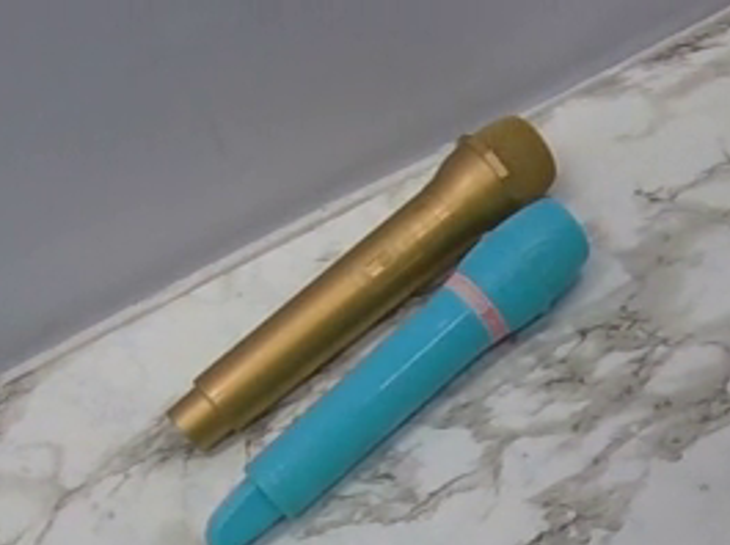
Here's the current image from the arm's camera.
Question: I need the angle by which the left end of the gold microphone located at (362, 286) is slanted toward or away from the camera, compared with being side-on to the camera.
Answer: toward the camera by 6°

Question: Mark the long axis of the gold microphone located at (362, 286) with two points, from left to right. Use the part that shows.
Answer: (186, 435) and (540, 137)

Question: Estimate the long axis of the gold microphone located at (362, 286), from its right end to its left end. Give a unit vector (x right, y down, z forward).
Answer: (-0.76, 0.64, -0.11)

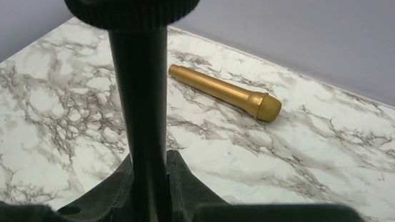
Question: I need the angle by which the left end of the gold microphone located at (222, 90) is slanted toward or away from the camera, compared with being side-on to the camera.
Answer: away from the camera by 24°

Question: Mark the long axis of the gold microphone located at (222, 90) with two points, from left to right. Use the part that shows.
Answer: (169, 68) and (279, 112)

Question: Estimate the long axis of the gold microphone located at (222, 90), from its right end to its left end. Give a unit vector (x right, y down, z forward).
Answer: (-0.81, -0.38, 0.44)

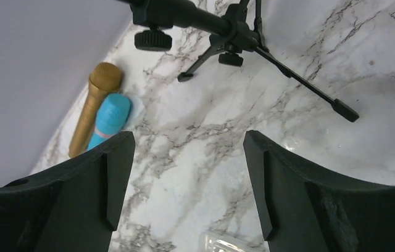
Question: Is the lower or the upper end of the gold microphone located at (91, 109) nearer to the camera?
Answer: the upper end

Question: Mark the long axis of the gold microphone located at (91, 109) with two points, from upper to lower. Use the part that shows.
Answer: (110, 63) and (72, 157)

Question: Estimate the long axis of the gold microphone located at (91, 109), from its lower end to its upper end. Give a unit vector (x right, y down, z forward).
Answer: (0.51, -0.62, -0.60)

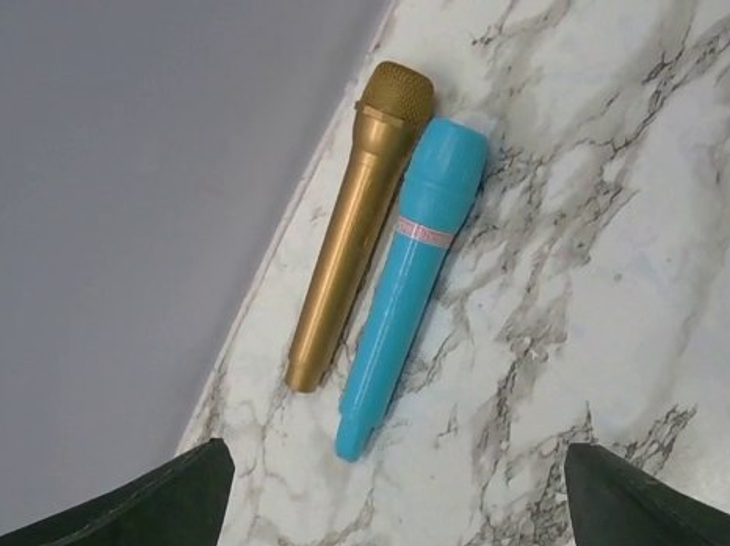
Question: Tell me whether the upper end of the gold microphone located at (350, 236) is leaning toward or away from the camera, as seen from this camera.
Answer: toward the camera

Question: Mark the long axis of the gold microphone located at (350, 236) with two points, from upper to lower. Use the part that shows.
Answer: (409, 68) and (297, 390)

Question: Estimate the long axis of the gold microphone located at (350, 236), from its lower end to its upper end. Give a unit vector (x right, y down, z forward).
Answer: (0.34, -0.90, -0.28)

